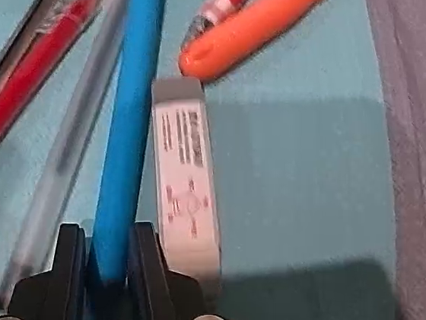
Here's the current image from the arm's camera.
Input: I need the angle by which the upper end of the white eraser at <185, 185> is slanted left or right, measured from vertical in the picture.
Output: 5° left
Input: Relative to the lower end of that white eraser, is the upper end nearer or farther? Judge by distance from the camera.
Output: farther
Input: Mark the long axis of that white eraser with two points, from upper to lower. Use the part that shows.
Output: <173, 77> and <194, 292>
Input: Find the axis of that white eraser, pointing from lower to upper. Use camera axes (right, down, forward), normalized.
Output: x=-0.12, y=-0.90, z=0.41
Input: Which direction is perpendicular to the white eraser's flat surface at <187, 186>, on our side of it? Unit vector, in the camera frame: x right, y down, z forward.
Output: x=0.00, y=-0.43, z=-0.91
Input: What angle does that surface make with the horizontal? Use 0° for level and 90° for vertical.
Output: 1°
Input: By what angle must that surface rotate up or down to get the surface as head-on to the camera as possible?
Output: turn it 22° down
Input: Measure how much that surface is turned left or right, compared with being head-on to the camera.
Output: 3° left
